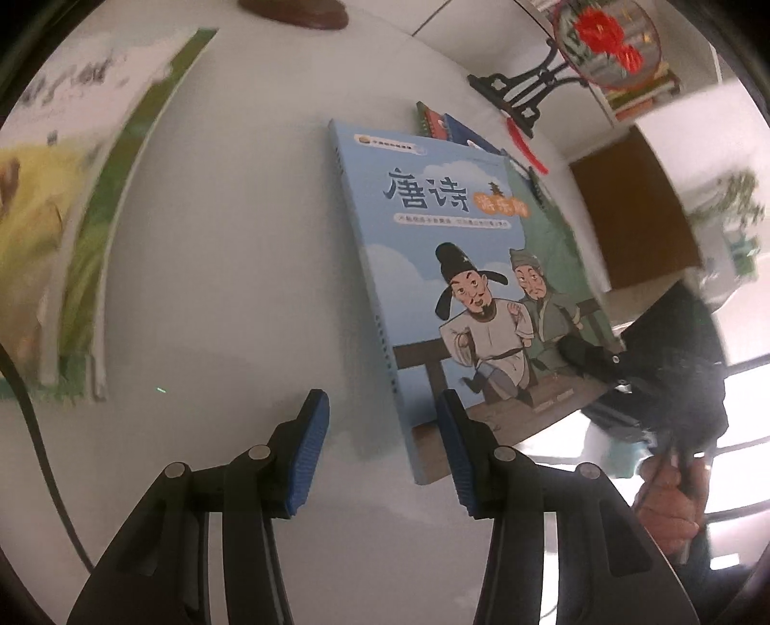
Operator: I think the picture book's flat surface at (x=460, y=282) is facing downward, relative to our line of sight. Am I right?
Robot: no
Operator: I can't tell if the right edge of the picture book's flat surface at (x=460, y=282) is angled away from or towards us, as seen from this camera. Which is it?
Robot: away
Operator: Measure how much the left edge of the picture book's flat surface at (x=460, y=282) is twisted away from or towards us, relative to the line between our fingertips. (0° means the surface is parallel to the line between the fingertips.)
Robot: 18 degrees towards
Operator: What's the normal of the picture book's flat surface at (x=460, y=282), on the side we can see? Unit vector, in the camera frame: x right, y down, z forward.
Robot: [0.34, -0.31, -0.89]
